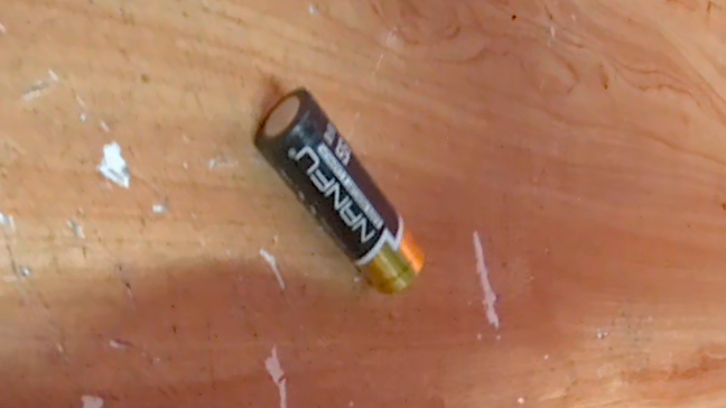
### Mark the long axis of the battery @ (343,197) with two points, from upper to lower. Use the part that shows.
(275,104) and (407,286)

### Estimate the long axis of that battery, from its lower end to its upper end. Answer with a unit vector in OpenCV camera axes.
[-0.55, -0.67, -0.50]

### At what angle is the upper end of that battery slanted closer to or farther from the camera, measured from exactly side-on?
29° closer.

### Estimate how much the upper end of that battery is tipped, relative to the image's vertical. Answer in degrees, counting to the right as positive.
-36

